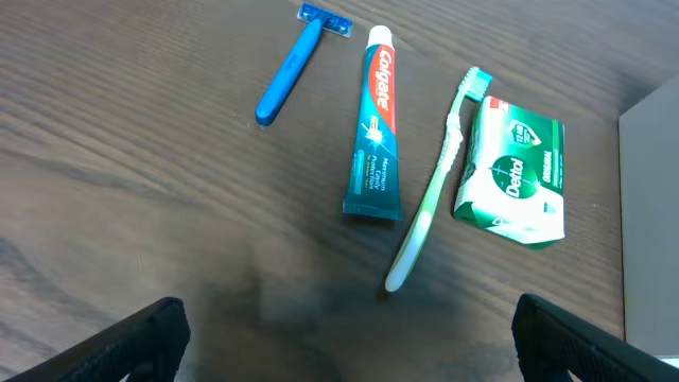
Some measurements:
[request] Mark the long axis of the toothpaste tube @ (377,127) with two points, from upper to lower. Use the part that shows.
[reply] (381,25) and (374,219)
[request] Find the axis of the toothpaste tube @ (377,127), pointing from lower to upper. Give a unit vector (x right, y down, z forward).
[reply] [0.07, -0.93, 0.37]
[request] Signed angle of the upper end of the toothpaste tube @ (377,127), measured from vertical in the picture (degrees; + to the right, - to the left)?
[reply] 2
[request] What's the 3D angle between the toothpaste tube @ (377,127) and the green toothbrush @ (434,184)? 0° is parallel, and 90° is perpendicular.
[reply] 22 deg
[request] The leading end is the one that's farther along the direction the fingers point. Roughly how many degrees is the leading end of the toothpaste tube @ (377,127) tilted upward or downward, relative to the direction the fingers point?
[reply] 42 deg up
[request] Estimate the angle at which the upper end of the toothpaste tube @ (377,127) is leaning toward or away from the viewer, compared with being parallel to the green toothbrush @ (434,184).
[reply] 9 deg toward
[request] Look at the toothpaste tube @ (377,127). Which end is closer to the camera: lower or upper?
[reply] Lower
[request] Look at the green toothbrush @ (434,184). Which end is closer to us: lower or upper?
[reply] Lower
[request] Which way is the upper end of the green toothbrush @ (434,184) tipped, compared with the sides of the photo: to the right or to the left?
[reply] Right
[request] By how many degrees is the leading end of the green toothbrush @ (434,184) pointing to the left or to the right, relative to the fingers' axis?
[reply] 26 deg right
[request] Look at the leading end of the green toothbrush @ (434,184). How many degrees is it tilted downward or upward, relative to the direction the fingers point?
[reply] 32 deg up
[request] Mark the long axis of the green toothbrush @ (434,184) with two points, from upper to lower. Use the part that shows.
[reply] (473,66) and (397,295)
